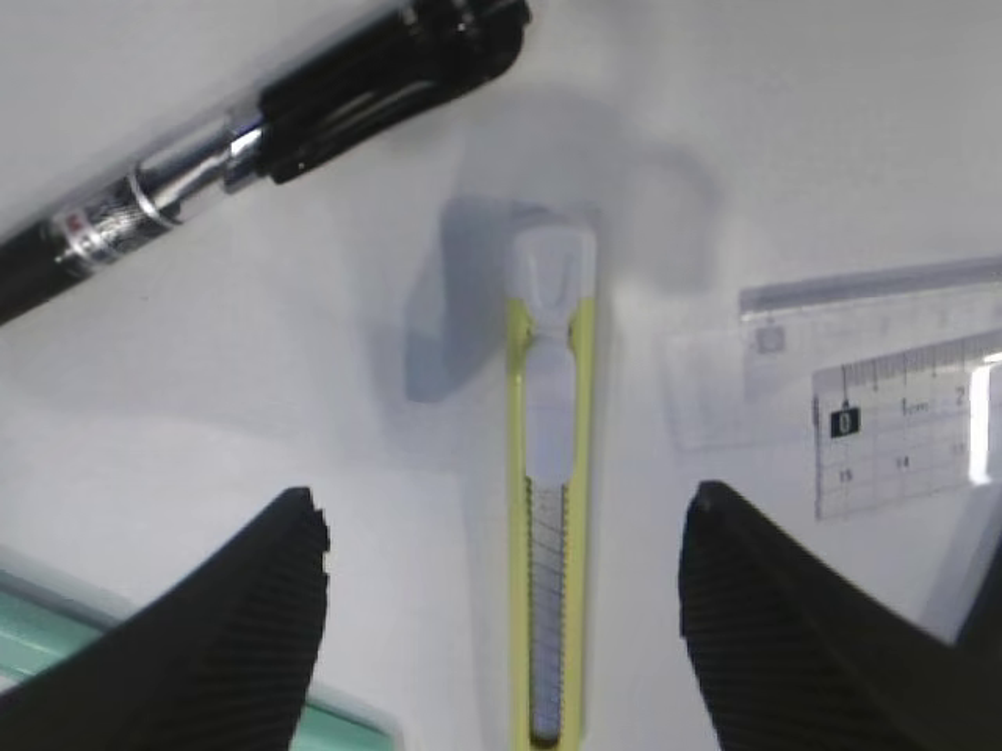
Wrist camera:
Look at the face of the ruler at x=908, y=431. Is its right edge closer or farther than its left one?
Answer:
farther
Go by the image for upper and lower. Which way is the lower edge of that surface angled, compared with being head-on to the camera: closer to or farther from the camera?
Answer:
farther
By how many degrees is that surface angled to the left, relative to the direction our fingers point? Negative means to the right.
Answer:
-6
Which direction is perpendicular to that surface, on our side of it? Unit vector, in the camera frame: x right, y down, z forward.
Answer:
(0.13, 0.40, -0.90)
